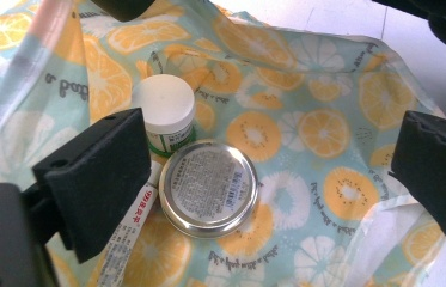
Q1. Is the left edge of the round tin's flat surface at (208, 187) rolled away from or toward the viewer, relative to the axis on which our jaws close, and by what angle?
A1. 8° toward

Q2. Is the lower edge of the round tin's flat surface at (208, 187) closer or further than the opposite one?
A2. closer

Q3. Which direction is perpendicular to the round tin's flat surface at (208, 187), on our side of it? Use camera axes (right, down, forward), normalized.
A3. (0.04, -0.44, -0.90)

